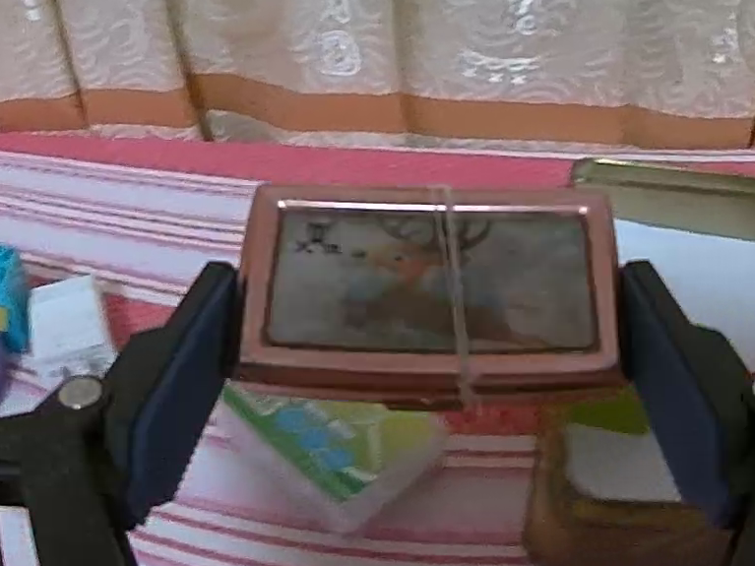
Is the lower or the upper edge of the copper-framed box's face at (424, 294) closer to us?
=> lower
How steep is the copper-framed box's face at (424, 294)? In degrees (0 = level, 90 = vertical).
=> 27°
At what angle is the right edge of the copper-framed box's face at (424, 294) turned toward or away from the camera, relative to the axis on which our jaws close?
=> 0°
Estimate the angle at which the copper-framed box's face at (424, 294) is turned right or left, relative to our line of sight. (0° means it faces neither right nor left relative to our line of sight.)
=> 0°
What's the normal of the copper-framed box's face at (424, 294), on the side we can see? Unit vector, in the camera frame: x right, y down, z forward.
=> (-0.06, -0.37, -0.93)
